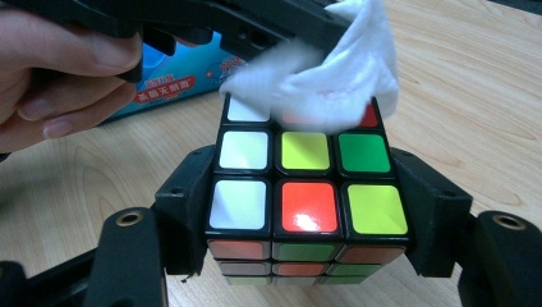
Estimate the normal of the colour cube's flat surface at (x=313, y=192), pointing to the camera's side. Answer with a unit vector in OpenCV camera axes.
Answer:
(0.03, -0.53, -0.85)
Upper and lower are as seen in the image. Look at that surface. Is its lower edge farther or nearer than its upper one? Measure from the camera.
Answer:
nearer
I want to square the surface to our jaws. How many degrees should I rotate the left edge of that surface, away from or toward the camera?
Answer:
turn it 1 degree away from the camera
